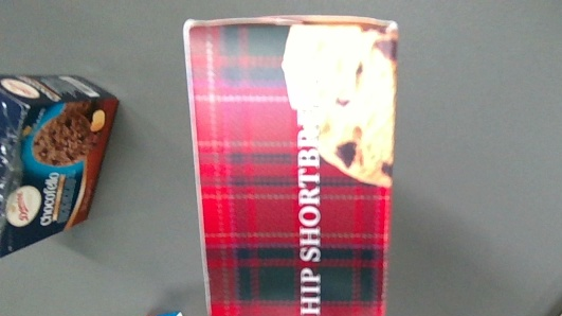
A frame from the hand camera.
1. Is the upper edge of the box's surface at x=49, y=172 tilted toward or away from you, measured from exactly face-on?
toward me
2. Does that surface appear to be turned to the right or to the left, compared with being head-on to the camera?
to the right
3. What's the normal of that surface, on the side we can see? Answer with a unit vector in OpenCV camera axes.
(0.87, 0.46, -0.19)
